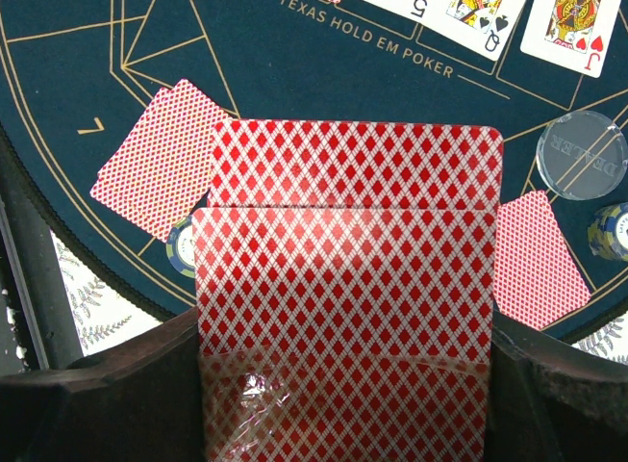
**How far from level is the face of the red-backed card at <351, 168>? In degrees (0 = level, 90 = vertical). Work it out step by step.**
Normal (right, down, forward): (-0.12, -0.06, -0.99)
Up: (-0.01, -0.03, -1.00)
Result: 7°.

